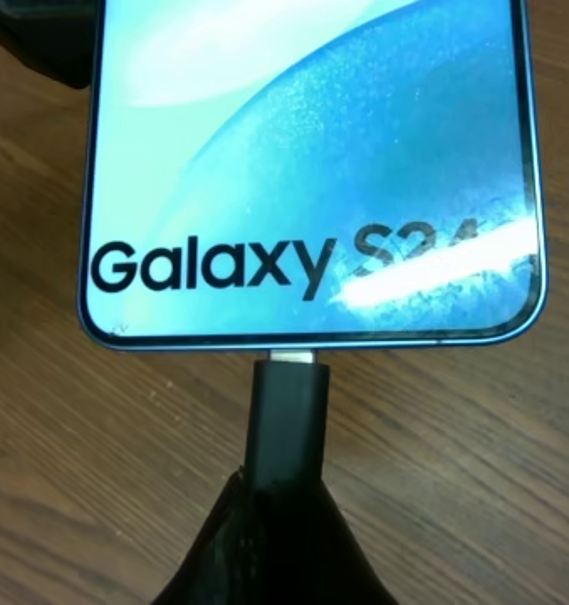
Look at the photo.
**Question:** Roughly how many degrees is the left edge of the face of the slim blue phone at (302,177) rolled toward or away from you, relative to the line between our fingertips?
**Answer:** 10° away from me

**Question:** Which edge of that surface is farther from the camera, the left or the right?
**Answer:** the left edge

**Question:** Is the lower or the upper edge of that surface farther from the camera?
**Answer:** the upper edge

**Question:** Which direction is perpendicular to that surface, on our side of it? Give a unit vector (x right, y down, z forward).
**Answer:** x=-0.18, y=-0.11, z=-0.98

